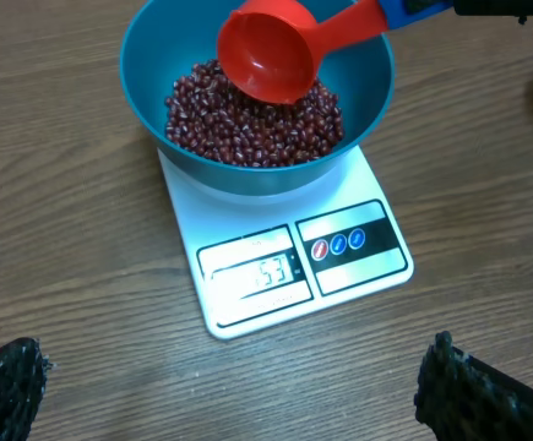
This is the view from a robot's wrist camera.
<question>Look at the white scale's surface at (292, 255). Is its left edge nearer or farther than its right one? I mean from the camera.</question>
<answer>nearer</answer>
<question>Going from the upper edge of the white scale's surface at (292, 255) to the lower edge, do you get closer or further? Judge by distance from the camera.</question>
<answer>closer</answer>
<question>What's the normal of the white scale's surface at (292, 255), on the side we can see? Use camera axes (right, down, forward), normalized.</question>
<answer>[0.13, -0.32, -0.94]</answer>
